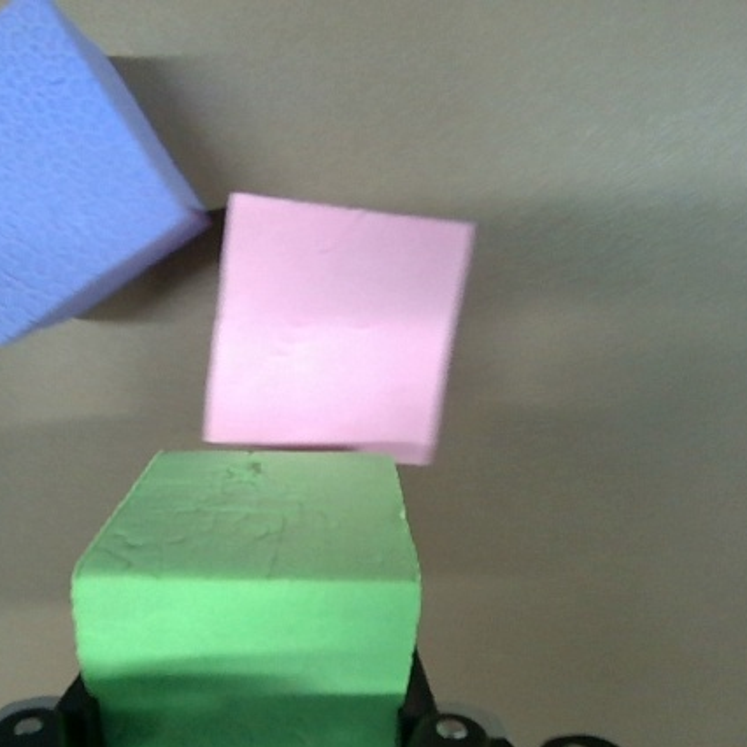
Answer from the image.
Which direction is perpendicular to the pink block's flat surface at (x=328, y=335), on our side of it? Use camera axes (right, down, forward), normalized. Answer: x=0.11, y=0.21, z=-0.97
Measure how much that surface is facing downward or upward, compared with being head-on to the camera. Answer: 9° downward
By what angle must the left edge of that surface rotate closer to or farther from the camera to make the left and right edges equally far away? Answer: turn it 3° farther from the camera
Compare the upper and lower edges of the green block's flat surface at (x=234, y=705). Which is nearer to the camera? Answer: the upper edge
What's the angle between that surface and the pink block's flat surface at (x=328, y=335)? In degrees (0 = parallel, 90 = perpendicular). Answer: 4°
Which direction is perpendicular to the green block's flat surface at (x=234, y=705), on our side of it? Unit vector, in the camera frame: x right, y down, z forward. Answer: x=0.06, y=0.26, z=-0.96
